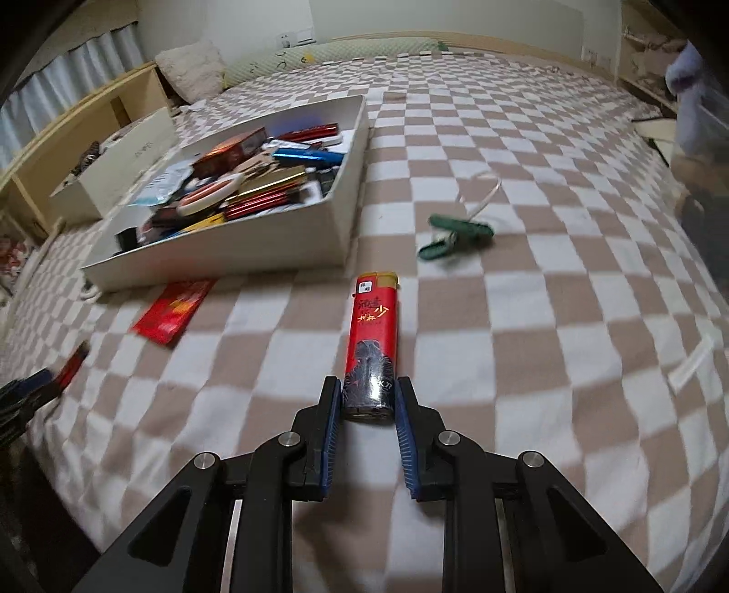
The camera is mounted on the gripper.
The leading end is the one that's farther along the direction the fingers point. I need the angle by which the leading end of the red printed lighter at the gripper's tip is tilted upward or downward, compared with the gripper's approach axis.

40 deg upward

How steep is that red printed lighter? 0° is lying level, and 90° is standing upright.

2 deg

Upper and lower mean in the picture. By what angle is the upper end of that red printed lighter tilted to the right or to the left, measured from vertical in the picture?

5 deg to the right

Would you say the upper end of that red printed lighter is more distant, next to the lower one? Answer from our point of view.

yes

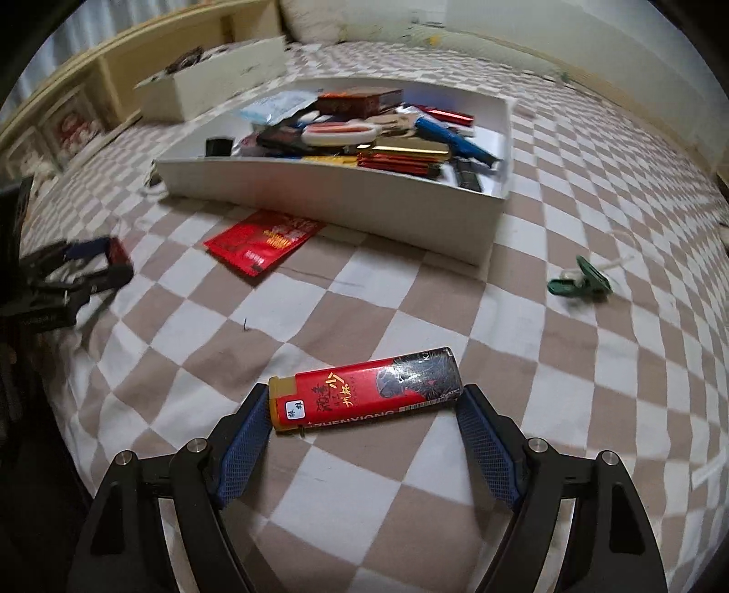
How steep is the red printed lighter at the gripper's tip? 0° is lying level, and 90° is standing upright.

1 deg

